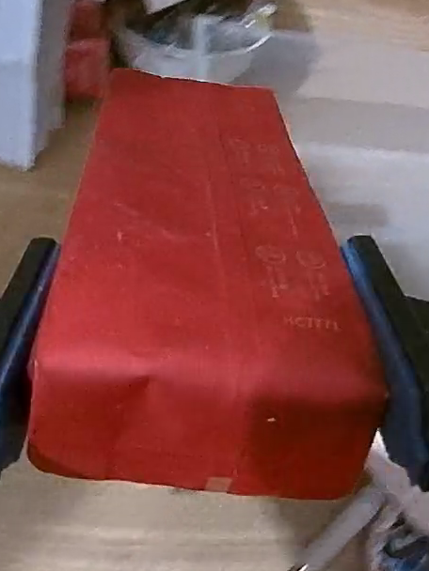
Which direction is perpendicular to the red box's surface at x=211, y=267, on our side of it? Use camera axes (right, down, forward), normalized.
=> [0.15, -0.77, -0.62]
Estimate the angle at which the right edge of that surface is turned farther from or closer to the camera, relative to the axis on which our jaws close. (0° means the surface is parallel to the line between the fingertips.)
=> Farther by 7°
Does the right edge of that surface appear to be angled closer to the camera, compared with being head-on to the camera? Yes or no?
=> No
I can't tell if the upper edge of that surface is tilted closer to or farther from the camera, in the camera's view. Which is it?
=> Farther
